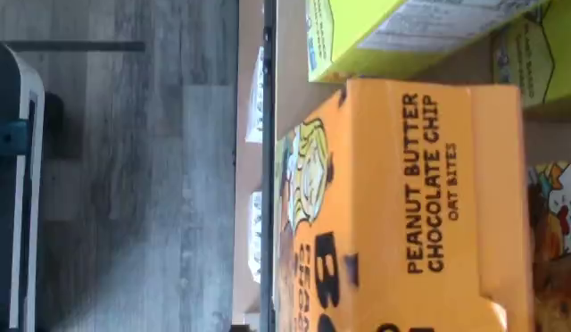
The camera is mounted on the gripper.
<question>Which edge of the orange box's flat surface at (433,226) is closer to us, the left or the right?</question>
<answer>The left edge</answer>
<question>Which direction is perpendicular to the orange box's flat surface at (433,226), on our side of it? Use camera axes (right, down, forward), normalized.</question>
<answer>[0.12, -0.05, -0.99]</answer>
